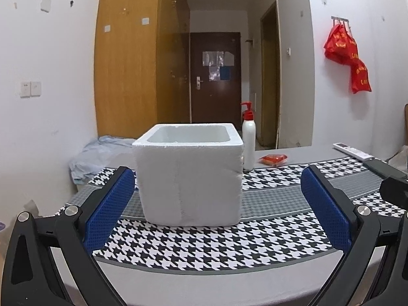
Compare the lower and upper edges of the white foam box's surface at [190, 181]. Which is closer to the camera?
the upper edge

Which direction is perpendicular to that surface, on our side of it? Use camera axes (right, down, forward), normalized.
x=-0.01, y=0.34, z=-0.94

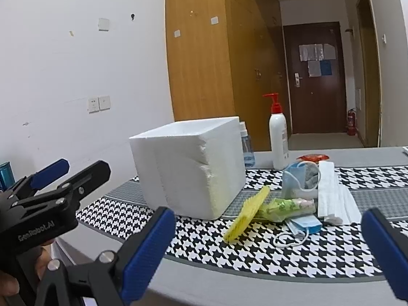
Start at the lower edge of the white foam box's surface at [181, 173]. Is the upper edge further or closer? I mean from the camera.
closer

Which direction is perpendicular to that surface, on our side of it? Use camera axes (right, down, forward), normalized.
x=-0.47, y=0.31, z=-0.83

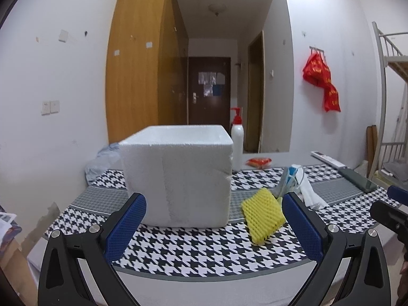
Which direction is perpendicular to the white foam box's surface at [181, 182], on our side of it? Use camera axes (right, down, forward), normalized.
x=0.01, y=0.32, z=-0.95

